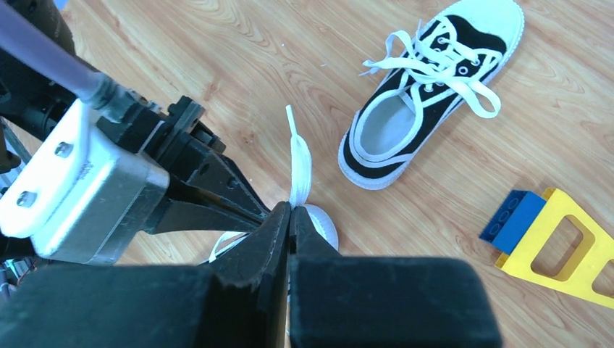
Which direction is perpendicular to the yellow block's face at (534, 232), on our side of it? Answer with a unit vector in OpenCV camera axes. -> [-0.13, -0.02, -0.99]
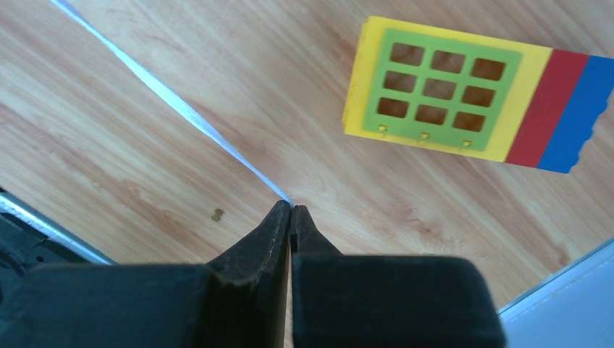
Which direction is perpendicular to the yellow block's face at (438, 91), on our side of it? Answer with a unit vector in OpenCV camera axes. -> [-0.05, 0.36, -0.93]
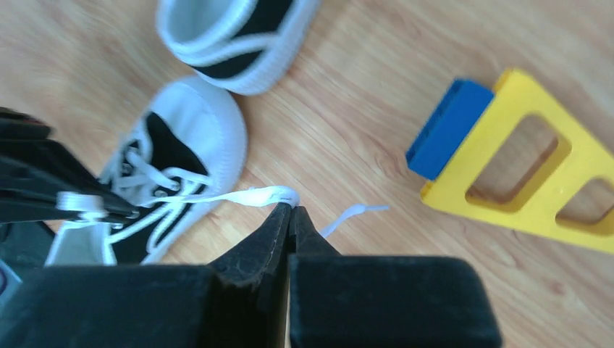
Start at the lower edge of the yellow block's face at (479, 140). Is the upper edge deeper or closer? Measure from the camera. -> closer
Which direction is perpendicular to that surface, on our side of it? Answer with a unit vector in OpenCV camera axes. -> [-0.22, 0.32, -0.92]
